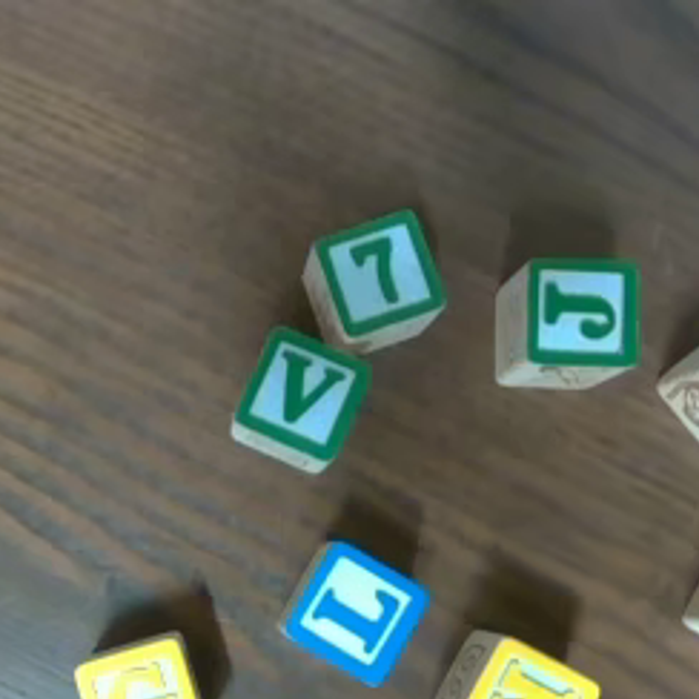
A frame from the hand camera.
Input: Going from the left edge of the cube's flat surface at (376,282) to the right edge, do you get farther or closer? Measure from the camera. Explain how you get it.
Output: Normal (right, down, forward): [0.13, -0.23, -0.96]
Result: farther
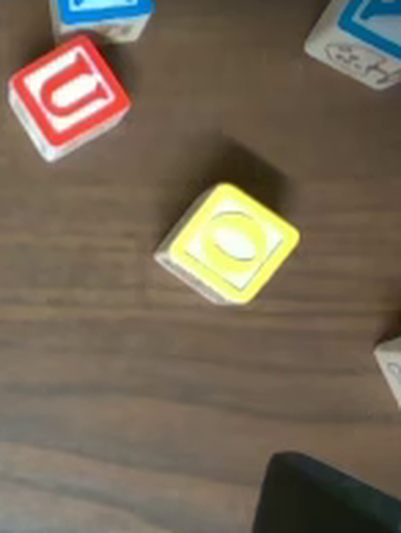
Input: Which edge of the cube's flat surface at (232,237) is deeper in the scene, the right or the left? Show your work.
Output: Normal (right, down, forward): [0.19, -0.05, -0.98]
Result: right
